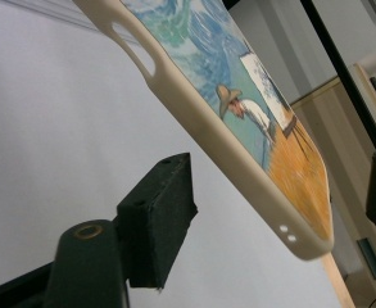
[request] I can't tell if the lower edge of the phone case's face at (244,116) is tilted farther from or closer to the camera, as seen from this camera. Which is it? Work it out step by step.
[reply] Normal (right, down, forward): [0.62, -0.44, -0.65]
Result: Closer
